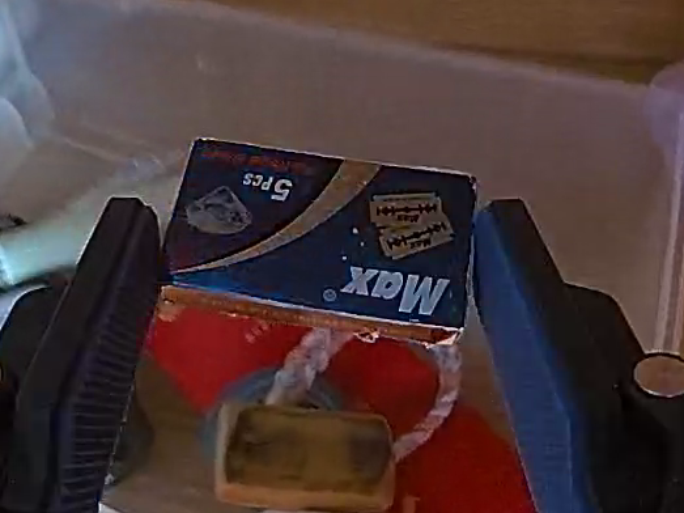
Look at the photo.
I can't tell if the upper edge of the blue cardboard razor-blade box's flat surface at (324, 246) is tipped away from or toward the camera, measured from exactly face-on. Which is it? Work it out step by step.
Normal (right, down, forward): x=-0.06, y=-0.38, z=-0.92
Result: away from the camera
